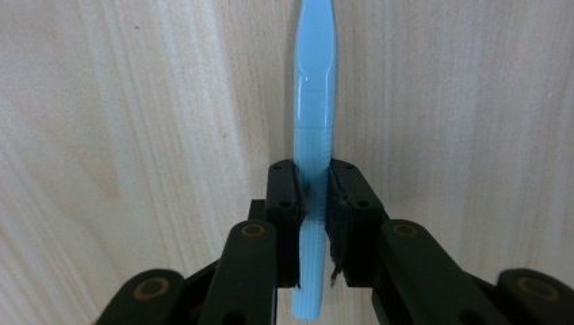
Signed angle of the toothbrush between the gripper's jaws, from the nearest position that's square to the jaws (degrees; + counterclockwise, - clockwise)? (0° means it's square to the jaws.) 2
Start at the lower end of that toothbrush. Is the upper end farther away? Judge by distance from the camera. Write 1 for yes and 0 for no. 0
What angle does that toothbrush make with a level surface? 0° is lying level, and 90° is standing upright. 5 deg
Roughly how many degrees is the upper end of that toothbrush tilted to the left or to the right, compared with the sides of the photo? 0 deg
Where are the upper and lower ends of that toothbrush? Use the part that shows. <312, 0> and <314, 319>
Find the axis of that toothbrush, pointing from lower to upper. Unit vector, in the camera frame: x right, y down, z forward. x=-0.03, y=-0.95, z=-0.30
